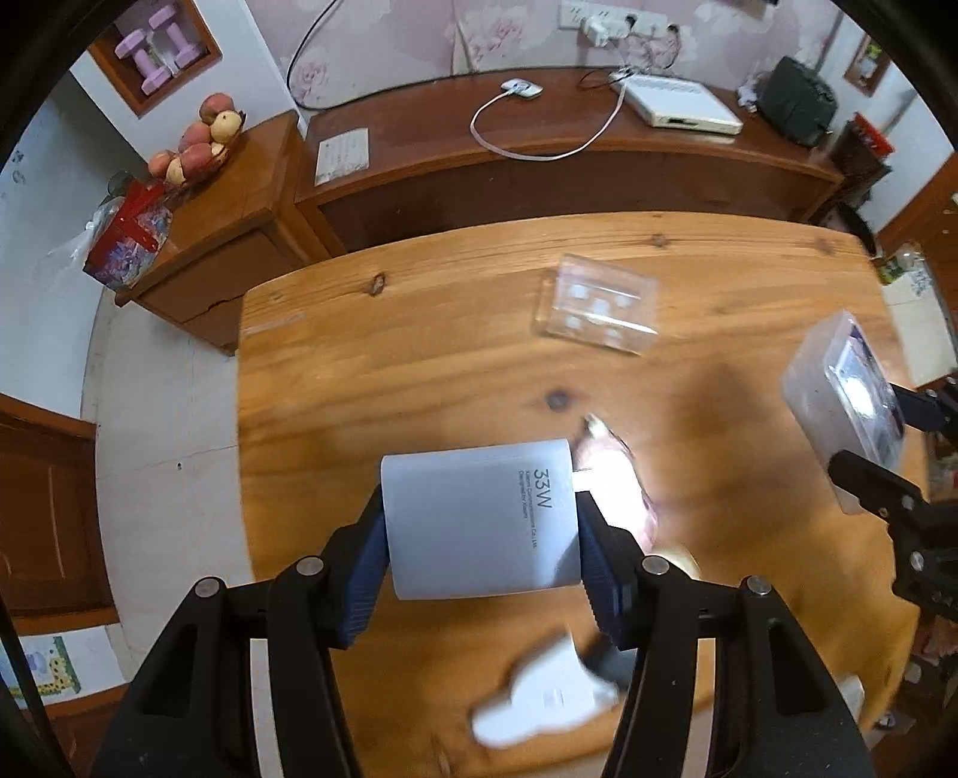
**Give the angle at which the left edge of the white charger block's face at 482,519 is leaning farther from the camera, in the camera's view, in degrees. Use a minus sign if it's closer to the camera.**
2

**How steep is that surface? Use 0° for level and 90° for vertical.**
3°

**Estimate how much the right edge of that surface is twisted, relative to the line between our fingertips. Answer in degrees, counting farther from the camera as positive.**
-3

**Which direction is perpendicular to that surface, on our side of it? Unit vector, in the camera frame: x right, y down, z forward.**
[-0.05, -0.21, -0.98]

